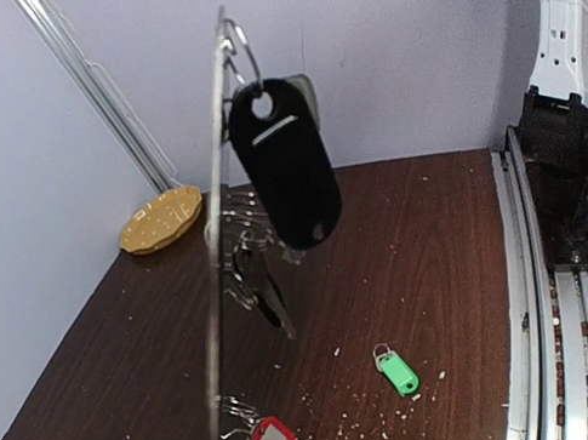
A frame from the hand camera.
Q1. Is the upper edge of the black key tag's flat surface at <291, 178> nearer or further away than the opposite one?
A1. nearer

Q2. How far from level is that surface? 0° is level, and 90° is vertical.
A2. 87 deg

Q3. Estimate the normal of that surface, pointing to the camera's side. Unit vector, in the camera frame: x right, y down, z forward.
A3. [0.11, 0.50, -0.86]

